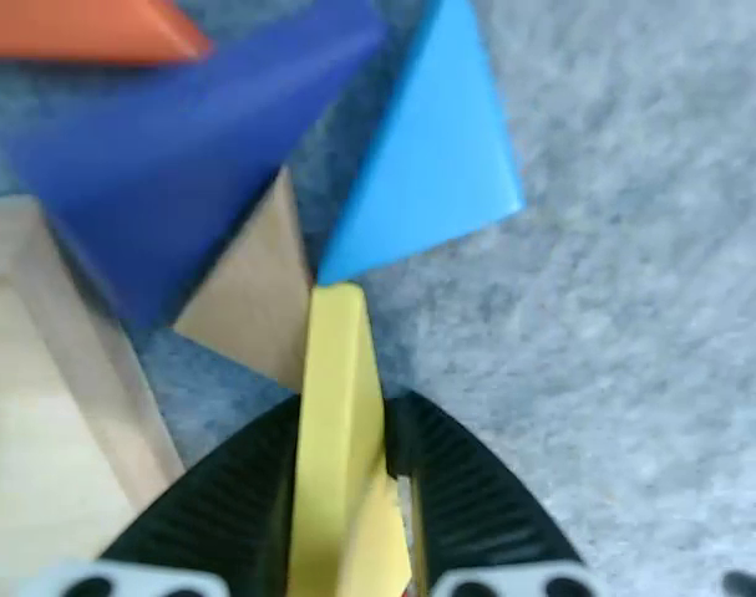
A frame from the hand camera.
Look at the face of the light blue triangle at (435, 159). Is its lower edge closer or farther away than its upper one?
Farther away.
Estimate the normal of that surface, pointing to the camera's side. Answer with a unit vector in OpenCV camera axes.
[0.05, 0.57, -0.82]
